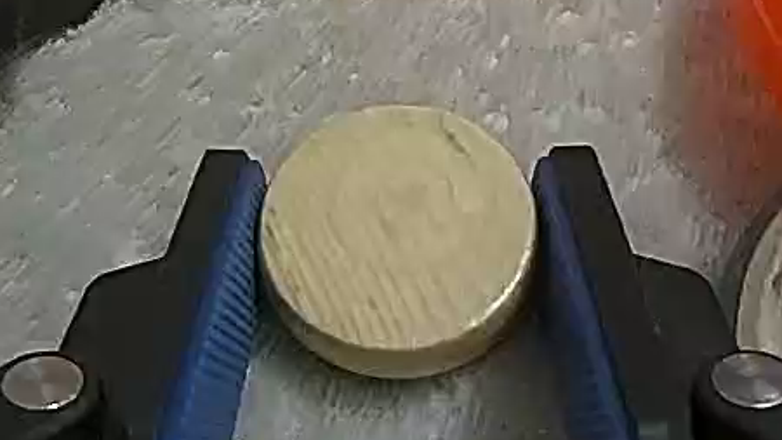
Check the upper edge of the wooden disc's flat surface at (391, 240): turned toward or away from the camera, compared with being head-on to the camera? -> away
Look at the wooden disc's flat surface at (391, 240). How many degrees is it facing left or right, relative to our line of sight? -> left by 3 degrees
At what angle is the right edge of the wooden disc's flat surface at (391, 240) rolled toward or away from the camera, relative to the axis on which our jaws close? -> toward by 3 degrees
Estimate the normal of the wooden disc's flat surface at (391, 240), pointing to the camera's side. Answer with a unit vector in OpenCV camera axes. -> (-0.05, -0.35, -0.94)
